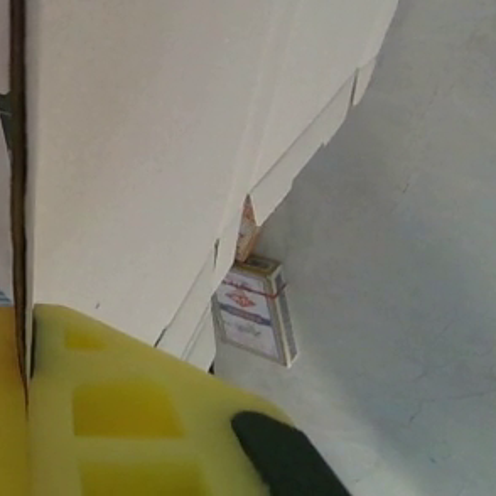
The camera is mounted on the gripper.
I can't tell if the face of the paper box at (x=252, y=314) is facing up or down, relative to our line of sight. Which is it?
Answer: down
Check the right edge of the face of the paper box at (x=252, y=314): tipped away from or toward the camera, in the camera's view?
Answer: toward
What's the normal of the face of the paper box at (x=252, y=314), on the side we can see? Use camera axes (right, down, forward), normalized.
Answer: (-0.48, 0.57, -0.66)
